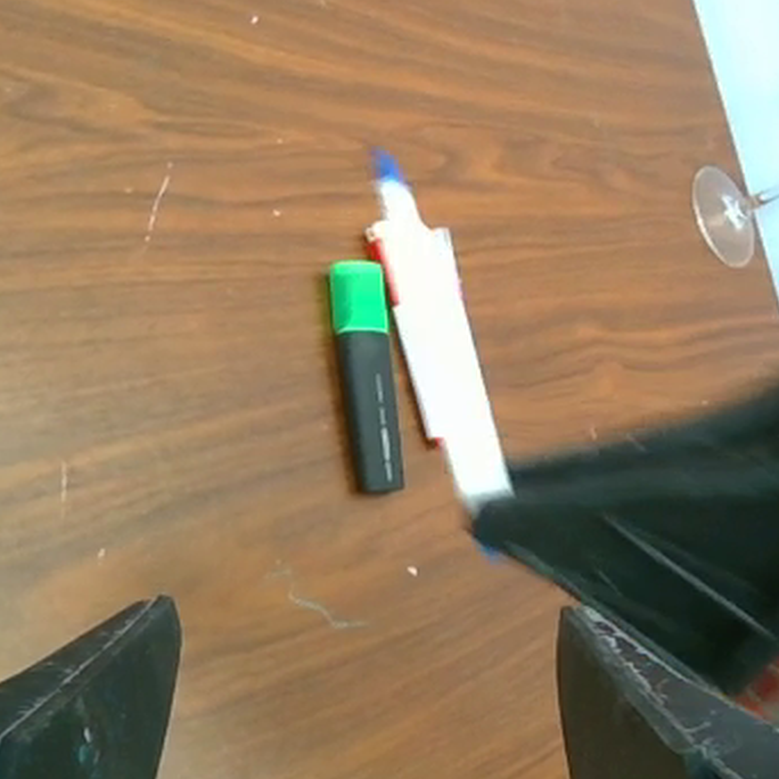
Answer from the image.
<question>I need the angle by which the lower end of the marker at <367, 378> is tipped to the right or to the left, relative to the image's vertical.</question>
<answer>to the right by 7 deg</answer>
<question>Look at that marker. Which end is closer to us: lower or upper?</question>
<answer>the lower end</answer>
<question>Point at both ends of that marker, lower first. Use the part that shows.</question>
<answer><382, 493> and <352, 260></answer>
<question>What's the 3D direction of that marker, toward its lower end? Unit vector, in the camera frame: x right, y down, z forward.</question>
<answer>x=0.12, y=0.98, z=-0.18</answer>
